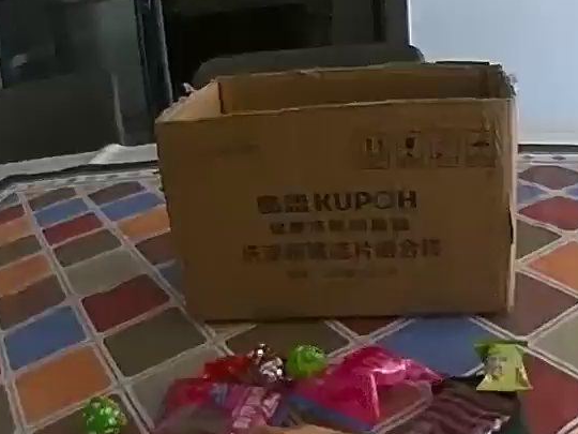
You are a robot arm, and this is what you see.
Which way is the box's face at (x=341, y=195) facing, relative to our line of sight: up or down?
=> down
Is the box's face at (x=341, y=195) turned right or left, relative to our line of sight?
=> left
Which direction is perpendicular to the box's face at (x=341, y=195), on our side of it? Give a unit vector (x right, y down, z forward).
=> [-0.21, 0.39, -0.89]
